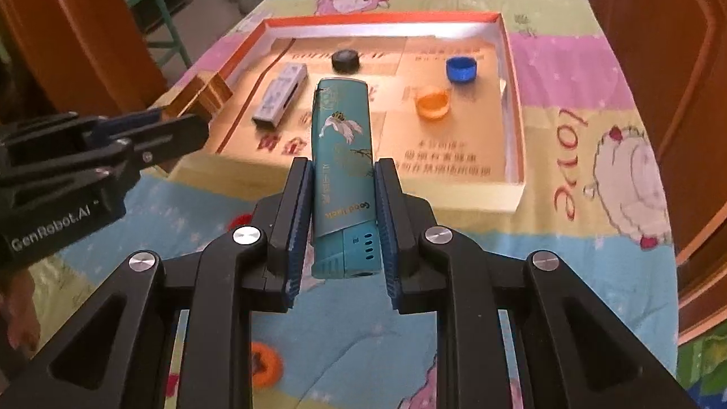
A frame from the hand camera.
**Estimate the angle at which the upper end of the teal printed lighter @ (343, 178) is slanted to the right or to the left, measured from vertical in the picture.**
left by 4 degrees

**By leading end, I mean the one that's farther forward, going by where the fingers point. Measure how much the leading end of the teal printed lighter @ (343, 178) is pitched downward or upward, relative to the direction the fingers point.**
up by 29 degrees

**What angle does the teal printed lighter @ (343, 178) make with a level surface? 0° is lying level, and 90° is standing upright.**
8 degrees

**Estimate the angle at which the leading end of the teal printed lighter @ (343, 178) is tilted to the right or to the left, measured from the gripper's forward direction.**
left by 4 degrees

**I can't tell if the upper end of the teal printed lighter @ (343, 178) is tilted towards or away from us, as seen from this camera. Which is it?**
away

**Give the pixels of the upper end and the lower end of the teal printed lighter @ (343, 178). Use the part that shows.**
(337, 77) and (350, 278)

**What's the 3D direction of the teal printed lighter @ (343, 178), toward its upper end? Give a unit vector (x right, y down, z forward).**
(-0.09, -0.90, 0.42)

